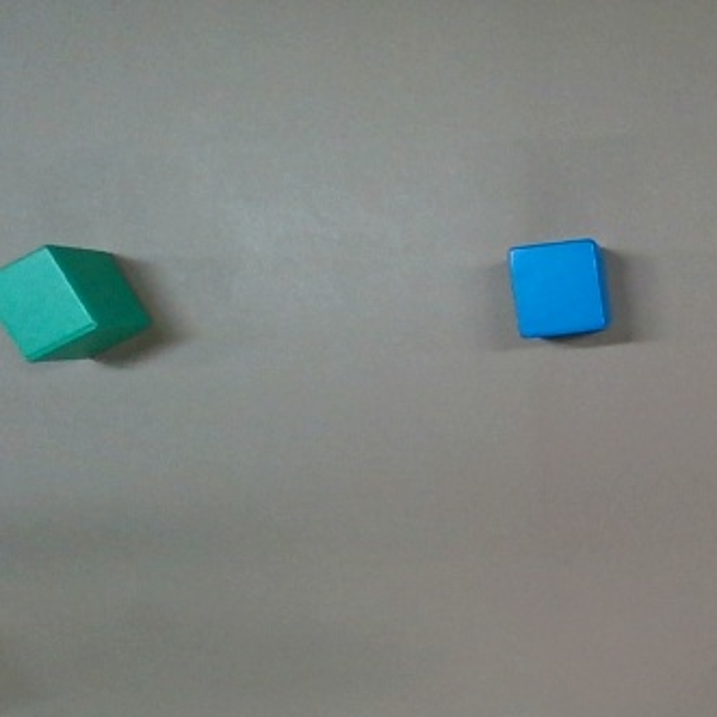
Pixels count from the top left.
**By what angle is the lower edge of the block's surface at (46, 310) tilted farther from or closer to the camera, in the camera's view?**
Farther from the camera by 2 deg.

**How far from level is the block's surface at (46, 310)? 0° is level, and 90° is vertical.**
1 deg.

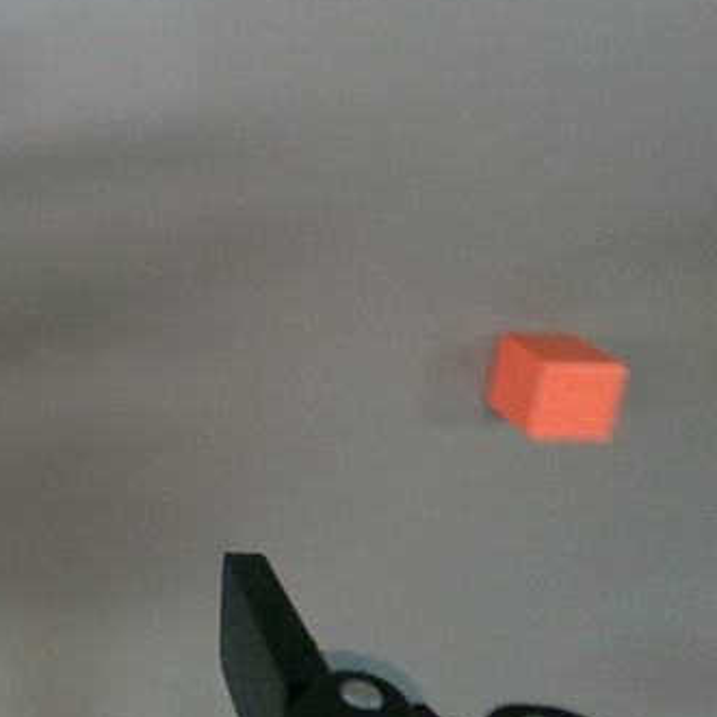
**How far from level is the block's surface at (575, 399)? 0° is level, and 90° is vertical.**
12 deg.

